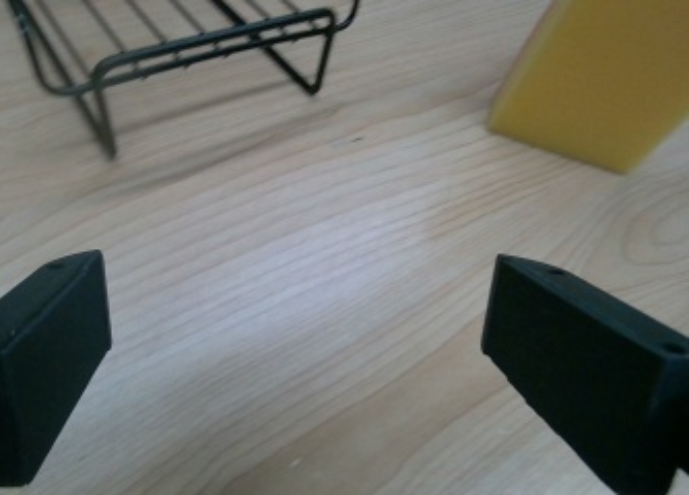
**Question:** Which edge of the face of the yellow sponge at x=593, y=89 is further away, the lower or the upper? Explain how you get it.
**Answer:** Normal (right, down, forward): x=-0.26, y=0.72, z=-0.64
Result: Lower

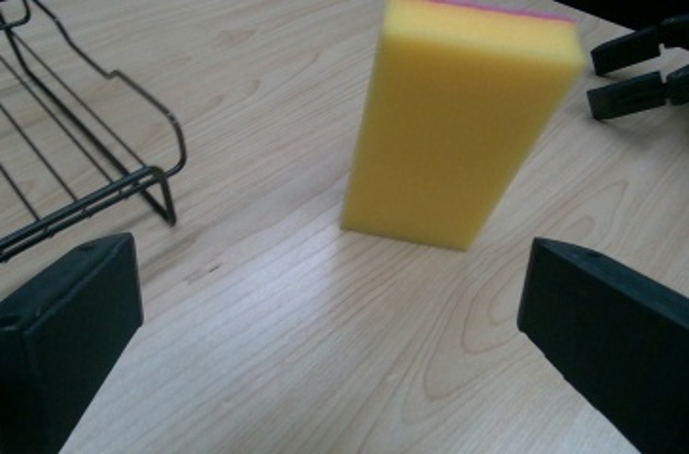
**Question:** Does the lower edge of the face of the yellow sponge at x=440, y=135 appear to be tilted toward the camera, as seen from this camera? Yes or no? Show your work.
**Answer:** Normal (right, down, forward): x=-0.11, y=0.75, z=-0.65
Result: No

